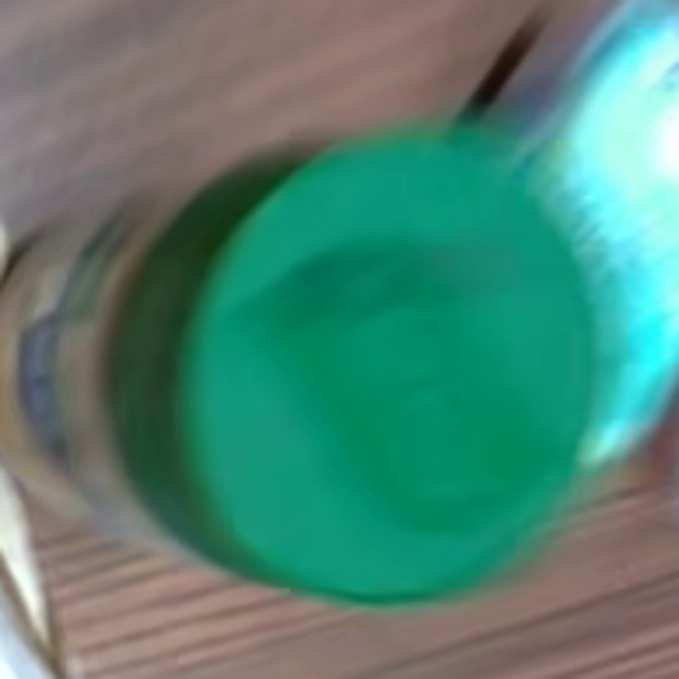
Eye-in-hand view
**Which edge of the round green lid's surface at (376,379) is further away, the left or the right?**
right

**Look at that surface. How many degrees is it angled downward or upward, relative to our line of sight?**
down by 3 deg

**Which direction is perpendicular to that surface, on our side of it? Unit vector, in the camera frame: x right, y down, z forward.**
[0.57, 0.01, -0.82]

